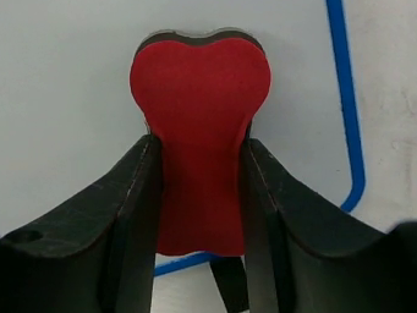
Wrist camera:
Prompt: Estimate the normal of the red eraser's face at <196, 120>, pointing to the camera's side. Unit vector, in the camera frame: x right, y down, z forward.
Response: [0.06, 0.44, -0.89]

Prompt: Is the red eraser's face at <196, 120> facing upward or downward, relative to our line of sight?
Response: Down.

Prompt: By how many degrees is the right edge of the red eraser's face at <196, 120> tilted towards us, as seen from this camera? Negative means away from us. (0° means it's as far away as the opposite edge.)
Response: -2

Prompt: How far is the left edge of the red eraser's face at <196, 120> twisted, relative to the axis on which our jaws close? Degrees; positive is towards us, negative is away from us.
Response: 3

